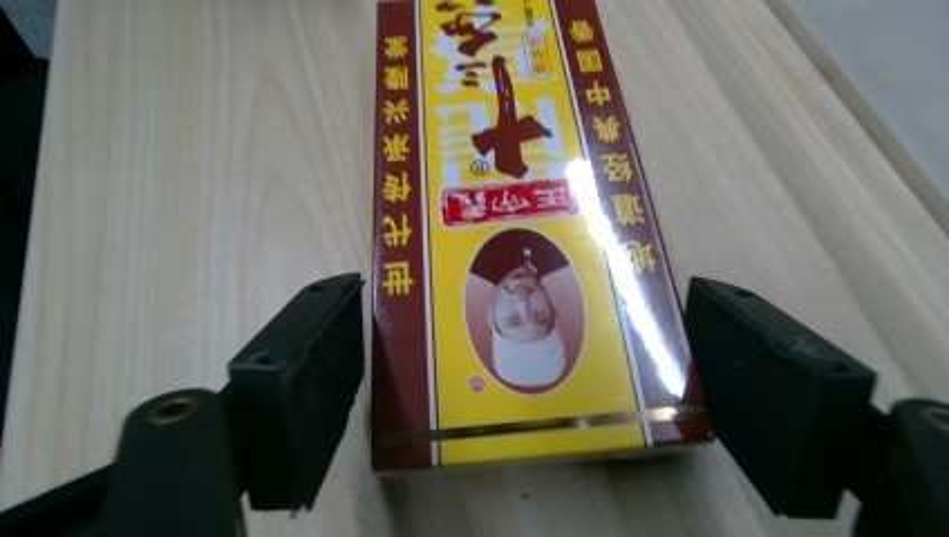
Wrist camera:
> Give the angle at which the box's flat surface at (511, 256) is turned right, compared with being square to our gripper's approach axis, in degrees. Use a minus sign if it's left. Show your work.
Normal (right, down, forward): x=-0.04, y=-0.40, z=-0.92
Fingers: x=-0.01, y=-0.29, z=0.96
Result: -4
